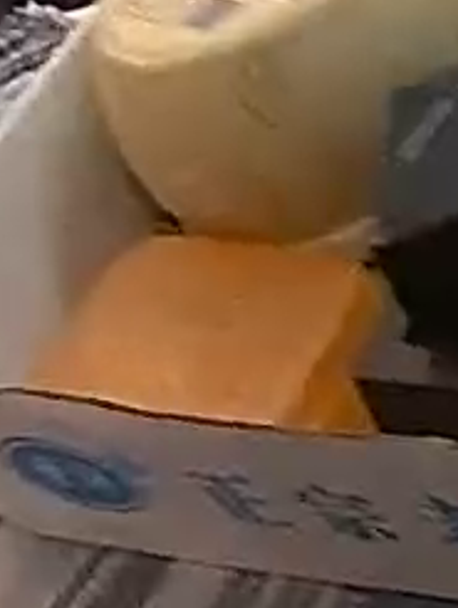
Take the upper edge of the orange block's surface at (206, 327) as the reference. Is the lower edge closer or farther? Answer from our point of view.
Closer
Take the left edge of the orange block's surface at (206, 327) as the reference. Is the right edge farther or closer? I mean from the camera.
Closer
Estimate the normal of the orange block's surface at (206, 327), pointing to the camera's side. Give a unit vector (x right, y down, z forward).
(-0.49, -0.68, -0.55)
